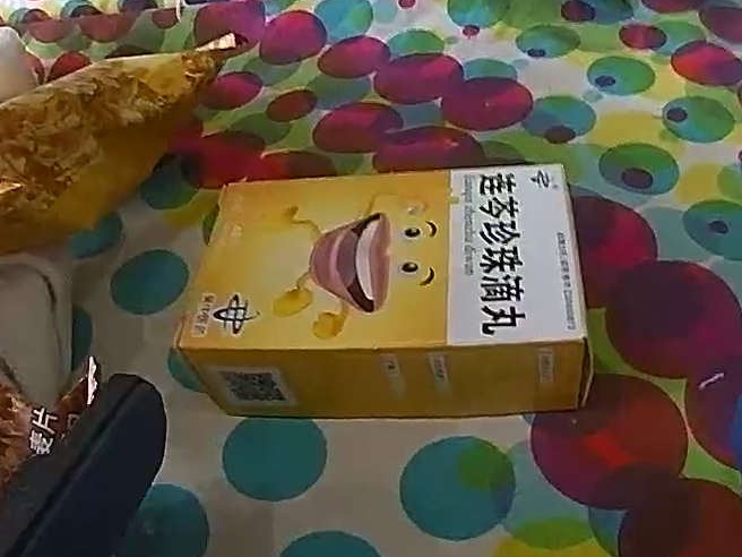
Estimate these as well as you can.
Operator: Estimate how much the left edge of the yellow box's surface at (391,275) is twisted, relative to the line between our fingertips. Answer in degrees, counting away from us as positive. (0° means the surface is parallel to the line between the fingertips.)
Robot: 5
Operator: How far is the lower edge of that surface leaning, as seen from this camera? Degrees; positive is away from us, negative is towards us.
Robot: -38
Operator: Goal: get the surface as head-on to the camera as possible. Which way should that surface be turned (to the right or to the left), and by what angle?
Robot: turn it to the right by 11 degrees
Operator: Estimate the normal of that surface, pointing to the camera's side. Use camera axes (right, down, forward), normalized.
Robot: [-0.18, -0.61, -0.77]
